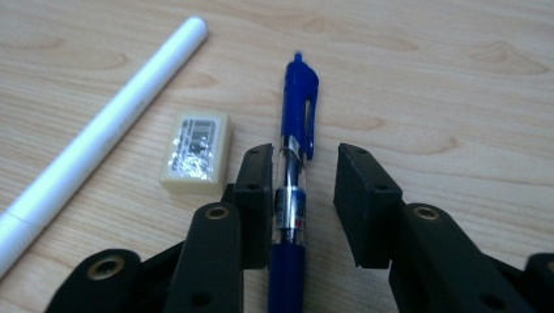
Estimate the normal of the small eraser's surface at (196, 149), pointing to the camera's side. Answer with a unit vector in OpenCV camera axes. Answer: [0.01, -0.45, -0.89]
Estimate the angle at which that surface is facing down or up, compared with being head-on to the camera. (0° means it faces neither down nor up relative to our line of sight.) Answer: Up by 29°.
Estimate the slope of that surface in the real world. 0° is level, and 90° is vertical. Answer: 2°.
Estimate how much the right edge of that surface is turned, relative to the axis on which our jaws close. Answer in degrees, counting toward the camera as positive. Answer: 0
